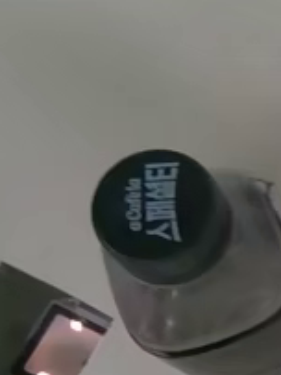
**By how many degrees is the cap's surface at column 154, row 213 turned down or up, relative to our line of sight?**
22 deg up

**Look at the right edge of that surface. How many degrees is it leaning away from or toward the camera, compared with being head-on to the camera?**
19 deg toward

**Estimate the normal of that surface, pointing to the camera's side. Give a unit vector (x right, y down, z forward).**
x=-0.31, y=-0.39, z=-0.87

